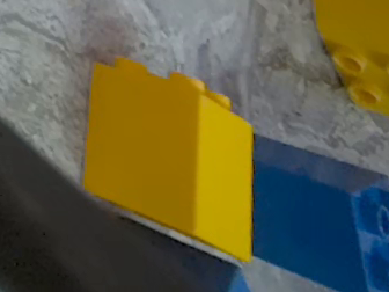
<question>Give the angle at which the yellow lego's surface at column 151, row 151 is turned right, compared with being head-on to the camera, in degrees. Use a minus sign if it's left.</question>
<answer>-24</answer>
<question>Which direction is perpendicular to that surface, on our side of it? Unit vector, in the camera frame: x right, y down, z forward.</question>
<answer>[-0.38, -0.14, -0.92]</answer>
